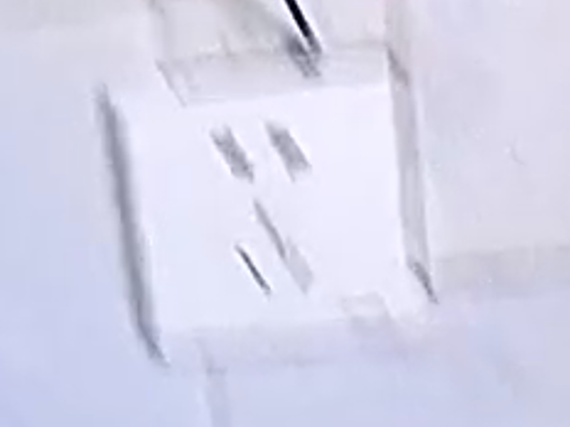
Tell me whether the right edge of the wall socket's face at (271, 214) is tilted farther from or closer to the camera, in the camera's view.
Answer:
closer
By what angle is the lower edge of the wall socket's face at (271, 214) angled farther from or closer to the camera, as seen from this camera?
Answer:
farther by 14°
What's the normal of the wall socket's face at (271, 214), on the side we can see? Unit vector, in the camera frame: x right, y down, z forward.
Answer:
[-0.26, 0.23, -0.94]
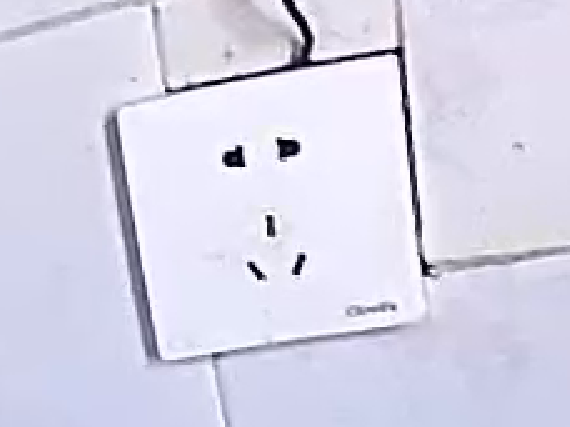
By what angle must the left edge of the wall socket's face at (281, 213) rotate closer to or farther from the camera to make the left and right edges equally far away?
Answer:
turn it closer to the camera by 16°
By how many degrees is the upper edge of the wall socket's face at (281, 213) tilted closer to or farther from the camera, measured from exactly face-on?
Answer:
closer by 13°
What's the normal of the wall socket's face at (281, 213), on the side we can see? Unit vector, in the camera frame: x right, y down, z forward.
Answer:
[-0.26, 0.22, -0.94]
